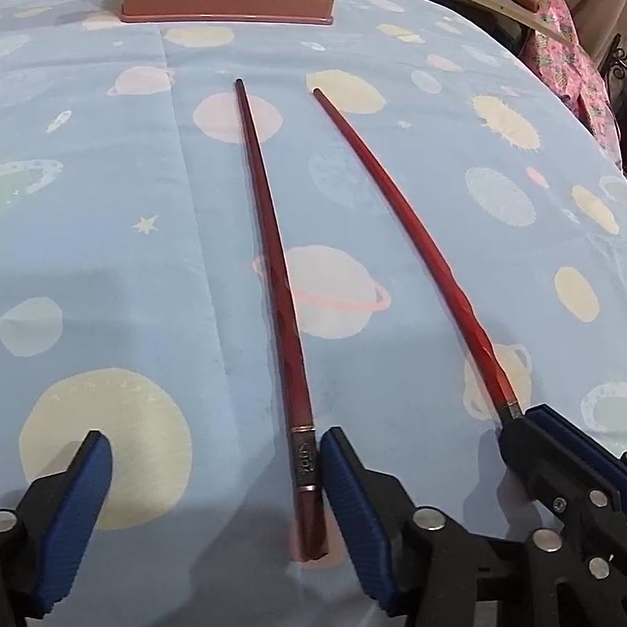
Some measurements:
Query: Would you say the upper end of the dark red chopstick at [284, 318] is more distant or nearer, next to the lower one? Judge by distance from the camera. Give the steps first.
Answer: Ends: upper [237, 79]; lower [314, 559]
Axis, lower to upper (right, down, forward): (-0.17, -0.86, 0.48)
Result: more distant
